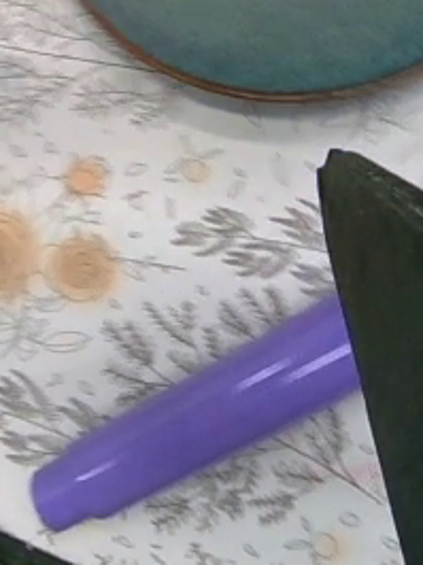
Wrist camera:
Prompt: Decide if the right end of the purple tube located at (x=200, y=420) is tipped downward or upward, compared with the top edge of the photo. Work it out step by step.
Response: Ends: right (x=358, y=334); left (x=36, y=509)
Result: Up

